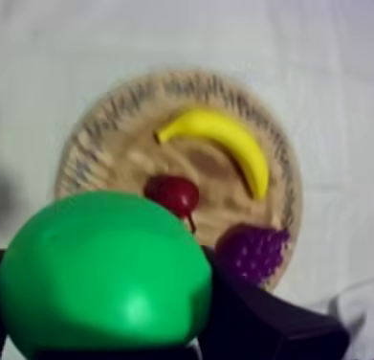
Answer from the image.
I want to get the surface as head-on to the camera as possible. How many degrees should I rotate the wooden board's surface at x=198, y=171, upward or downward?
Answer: Turn it 3° up.
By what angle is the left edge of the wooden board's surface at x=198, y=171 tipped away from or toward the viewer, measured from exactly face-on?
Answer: 23° toward.
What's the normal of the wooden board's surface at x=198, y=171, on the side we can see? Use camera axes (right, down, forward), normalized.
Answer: (0.36, 0.07, -0.93)
